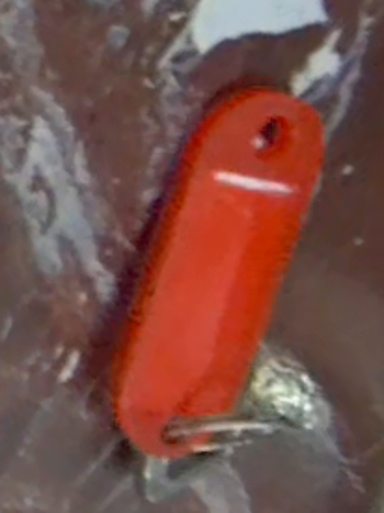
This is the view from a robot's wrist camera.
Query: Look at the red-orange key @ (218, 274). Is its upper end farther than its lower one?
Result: Nope.
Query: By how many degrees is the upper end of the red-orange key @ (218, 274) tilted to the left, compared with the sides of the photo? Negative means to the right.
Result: -20
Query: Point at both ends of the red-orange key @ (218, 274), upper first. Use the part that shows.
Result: (285, 92) and (150, 457)
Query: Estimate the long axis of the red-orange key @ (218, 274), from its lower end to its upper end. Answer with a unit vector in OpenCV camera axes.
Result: (0.38, -0.91, -0.15)
